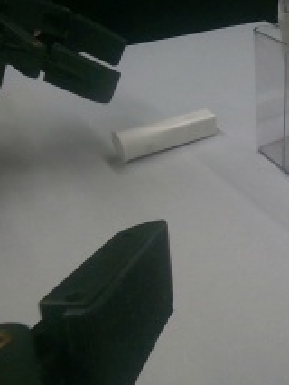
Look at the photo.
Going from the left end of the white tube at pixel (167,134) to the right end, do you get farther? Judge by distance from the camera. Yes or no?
Yes.

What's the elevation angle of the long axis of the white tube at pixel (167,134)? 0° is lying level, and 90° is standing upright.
3 degrees.

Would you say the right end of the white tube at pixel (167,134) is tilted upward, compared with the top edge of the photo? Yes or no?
Yes.

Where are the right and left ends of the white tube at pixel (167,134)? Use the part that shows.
(216,120) and (115,148)

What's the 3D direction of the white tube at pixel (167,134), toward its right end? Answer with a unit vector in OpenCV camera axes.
[0.89, -0.34, 0.29]

